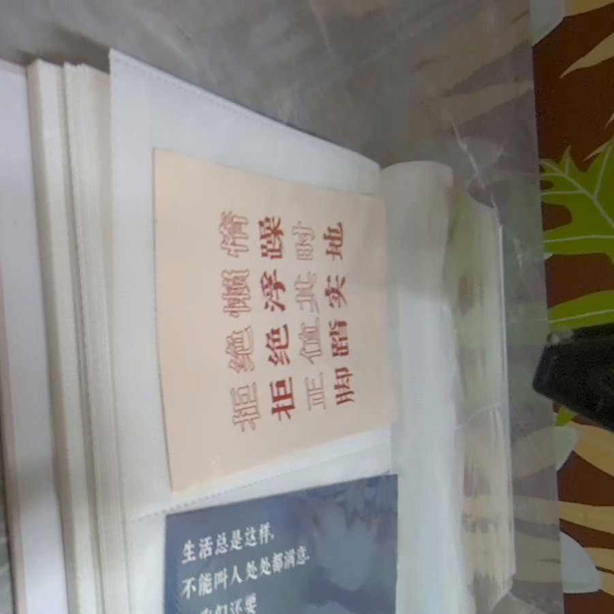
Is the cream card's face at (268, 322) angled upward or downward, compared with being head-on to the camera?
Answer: upward
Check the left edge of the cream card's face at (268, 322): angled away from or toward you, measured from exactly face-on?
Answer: toward me
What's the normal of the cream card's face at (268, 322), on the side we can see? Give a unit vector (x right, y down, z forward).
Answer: (0.84, -0.14, -0.52)
